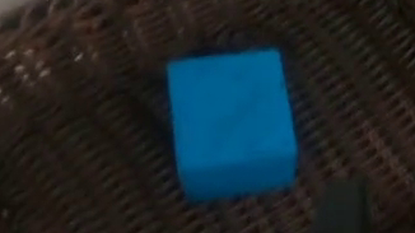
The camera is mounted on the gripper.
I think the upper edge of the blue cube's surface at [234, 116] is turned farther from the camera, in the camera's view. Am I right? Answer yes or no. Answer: Yes
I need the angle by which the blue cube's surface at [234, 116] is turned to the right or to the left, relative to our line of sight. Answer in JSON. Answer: {"direction": "left", "degrees": 1}
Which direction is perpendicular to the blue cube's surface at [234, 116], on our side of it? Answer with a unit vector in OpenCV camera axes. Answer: x=-0.05, y=-0.32, z=-0.95
